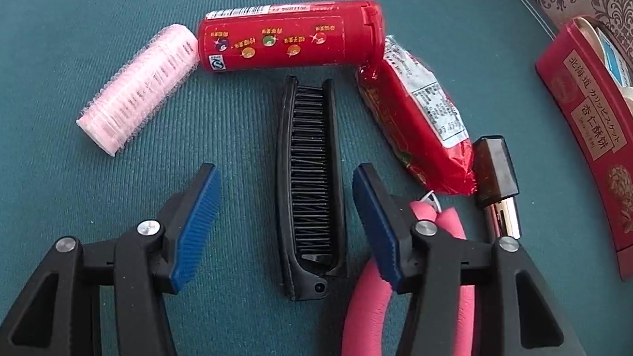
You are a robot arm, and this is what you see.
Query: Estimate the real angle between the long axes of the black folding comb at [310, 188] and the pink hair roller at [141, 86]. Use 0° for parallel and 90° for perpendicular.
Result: 26 deg
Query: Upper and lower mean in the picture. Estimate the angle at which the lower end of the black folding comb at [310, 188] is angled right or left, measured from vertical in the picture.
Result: 2 deg right
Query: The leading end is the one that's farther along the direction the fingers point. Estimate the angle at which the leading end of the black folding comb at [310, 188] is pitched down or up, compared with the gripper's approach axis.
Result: 39 deg up
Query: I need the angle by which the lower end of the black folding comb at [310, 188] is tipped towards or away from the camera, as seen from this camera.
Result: 21 deg towards the camera
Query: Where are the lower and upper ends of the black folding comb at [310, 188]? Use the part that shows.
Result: [312, 300] and [306, 76]
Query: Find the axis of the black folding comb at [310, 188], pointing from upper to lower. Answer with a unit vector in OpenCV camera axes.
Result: x=0.04, y=0.94, z=-0.34
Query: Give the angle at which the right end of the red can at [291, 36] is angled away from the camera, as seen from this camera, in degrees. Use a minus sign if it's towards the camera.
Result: -5
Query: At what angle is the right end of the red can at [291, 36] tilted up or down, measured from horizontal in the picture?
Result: 4 deg up
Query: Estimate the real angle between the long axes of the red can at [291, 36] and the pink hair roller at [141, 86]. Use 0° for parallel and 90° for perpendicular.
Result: 65 deg
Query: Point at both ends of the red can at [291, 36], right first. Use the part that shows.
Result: [384, 32] and [198, 45]
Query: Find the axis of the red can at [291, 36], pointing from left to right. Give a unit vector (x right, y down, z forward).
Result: x=1.00, y=-0.04, z=-0.02
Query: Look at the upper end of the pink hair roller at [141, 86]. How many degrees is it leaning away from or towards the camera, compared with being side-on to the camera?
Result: 17 deg away from the camera
